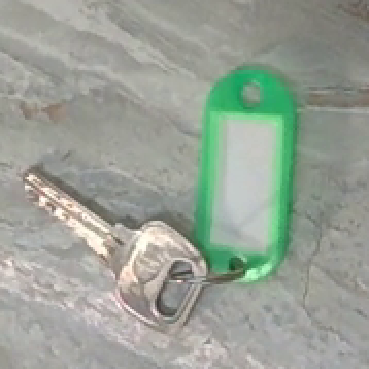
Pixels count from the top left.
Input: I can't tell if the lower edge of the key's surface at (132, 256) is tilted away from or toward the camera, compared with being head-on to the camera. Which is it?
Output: away
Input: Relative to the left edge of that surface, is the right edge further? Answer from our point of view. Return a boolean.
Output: false
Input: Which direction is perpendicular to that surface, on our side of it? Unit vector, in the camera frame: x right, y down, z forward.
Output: x=-0.40, y=0.20, z=-0.89
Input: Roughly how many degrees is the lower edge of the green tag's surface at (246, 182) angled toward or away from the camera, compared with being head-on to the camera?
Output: 9 deg away
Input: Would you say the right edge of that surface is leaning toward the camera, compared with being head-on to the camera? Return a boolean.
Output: true
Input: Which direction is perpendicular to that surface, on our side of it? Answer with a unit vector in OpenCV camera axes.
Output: x=-0.36, y=0.15, z=-0.92
